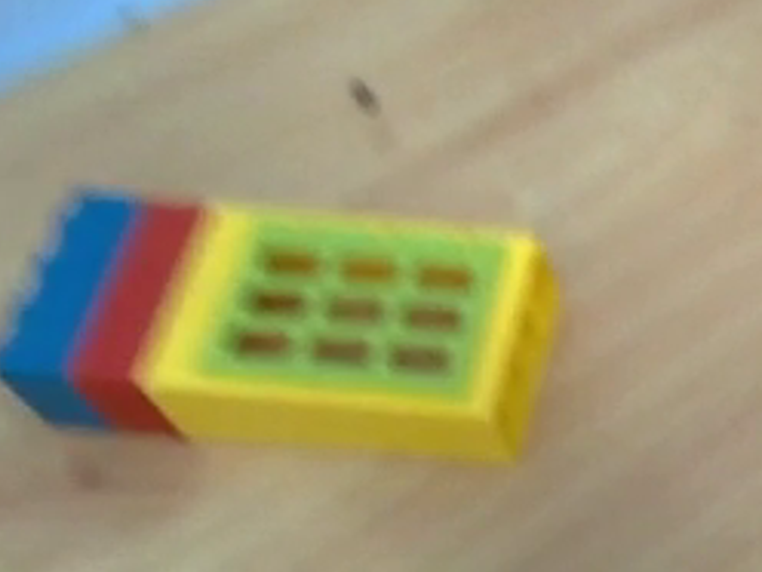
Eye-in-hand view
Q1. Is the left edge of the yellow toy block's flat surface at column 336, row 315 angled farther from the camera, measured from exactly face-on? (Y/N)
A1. Y

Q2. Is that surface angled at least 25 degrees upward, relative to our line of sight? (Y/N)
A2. Y

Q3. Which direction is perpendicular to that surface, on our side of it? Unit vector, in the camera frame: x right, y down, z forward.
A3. (-0.28, -0.56, -0.78)

